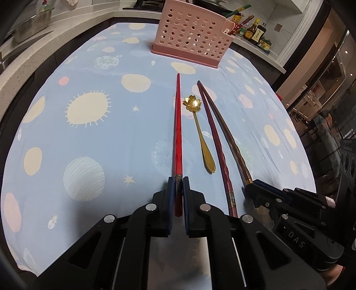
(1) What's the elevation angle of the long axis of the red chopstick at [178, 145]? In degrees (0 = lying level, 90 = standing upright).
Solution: 3°
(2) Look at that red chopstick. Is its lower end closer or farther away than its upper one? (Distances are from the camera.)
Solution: closer
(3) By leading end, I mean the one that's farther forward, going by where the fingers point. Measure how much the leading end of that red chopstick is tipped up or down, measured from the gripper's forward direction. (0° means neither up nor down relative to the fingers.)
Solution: up by 41°
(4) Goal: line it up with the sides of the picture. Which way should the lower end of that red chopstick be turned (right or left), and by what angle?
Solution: 0°
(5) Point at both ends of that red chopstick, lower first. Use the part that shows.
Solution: [178, 216] and [178, 73]
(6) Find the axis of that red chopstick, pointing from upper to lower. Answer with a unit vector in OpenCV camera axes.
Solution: x=0.00, y=0.84, z=-0.55
